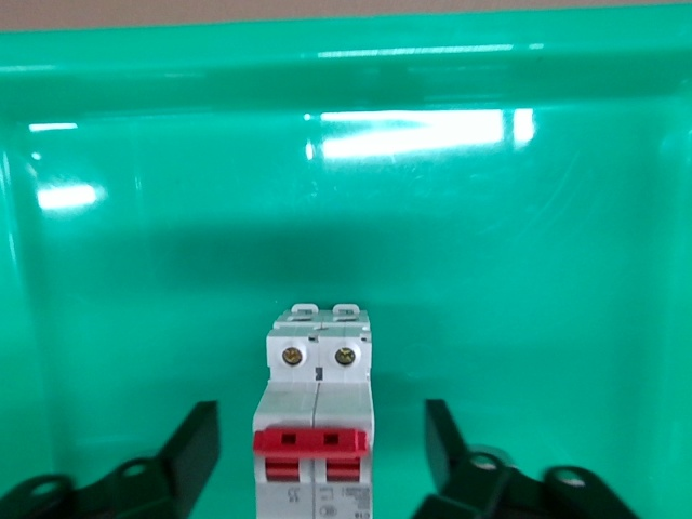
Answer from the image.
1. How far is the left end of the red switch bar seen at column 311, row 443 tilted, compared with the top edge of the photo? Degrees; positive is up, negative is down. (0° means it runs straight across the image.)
0
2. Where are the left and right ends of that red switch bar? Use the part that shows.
column 253, row 443 and column 368, row 443
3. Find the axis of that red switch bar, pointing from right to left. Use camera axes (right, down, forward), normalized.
[-1.00, -0.02, -0.04]
